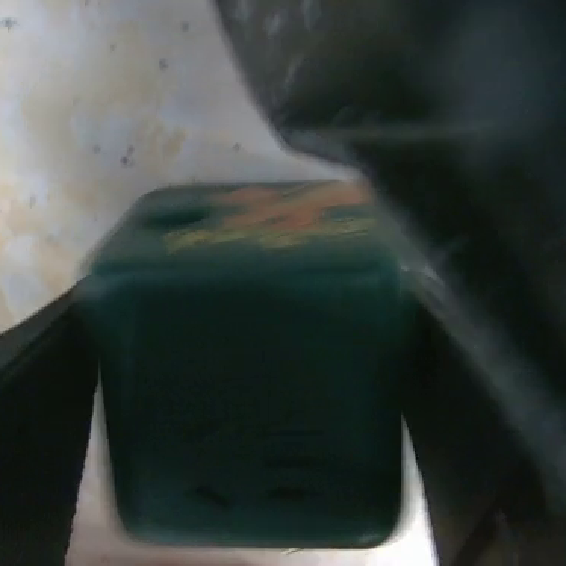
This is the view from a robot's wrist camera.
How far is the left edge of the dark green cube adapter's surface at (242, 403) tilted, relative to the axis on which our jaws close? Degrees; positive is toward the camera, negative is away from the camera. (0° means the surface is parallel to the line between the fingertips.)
-4
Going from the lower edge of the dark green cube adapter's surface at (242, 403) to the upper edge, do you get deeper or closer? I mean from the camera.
closer
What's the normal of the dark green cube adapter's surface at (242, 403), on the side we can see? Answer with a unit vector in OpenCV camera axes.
x=-0.03, y=0.35, z=-0.94
